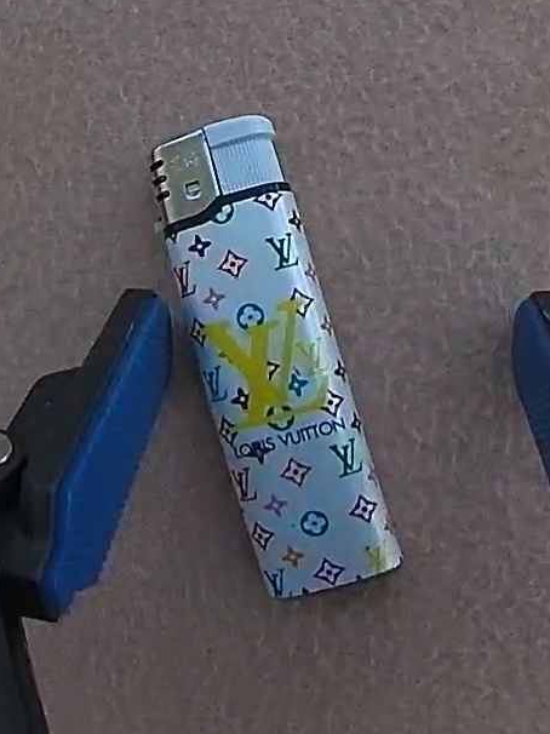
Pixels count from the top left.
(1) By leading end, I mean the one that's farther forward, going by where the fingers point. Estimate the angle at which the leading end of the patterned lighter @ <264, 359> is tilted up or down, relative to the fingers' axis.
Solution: 58° up
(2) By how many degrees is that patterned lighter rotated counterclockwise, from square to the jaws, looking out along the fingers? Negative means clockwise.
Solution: 19
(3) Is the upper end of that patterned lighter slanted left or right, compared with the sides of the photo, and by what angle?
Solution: 16° left
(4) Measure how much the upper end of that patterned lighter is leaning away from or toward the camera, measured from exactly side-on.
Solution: 0°
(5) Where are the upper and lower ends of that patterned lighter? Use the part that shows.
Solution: <201, 126> and <337, 587>
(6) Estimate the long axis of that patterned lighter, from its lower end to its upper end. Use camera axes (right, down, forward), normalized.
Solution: (-0.27, -0.96, -0.01)
